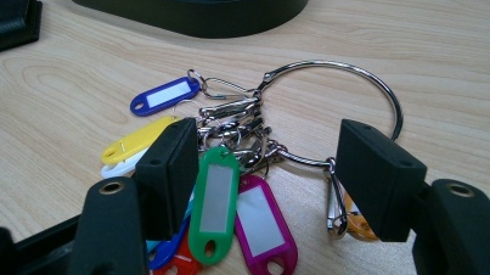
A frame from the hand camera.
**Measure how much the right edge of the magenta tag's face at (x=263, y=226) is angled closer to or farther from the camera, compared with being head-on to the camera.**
closer to the camera by 3°

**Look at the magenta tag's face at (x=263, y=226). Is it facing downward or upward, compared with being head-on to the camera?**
upward

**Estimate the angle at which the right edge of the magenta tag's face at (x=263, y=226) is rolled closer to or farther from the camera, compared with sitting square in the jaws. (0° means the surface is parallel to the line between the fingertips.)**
closer to the camera by 6°

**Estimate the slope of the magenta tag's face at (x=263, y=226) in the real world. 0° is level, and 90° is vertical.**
2°

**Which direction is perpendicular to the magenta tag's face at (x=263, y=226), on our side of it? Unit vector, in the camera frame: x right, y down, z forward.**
[-0.11, -0.57, -0.81]

